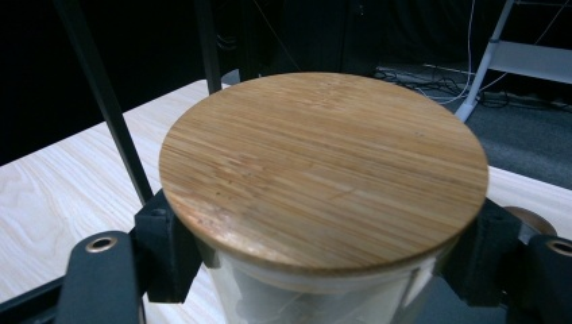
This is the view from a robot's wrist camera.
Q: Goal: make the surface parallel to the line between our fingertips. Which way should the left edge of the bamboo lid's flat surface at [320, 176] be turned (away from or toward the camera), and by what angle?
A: Turn it 2 degrees toward the camera.
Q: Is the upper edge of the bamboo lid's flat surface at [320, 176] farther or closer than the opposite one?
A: Farther.
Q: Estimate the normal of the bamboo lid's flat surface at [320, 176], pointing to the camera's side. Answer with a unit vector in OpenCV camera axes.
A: x=-0.02, y=-0.75, z=-0.66
